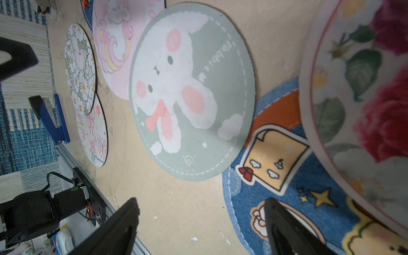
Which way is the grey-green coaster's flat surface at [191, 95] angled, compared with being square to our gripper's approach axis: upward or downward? upward
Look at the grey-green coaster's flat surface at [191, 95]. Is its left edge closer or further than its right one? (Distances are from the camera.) further
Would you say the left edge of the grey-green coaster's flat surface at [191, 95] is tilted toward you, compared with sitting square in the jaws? no
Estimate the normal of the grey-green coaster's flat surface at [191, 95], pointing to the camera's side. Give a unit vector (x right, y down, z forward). x=-0.55, y=0.16, z=-0.82
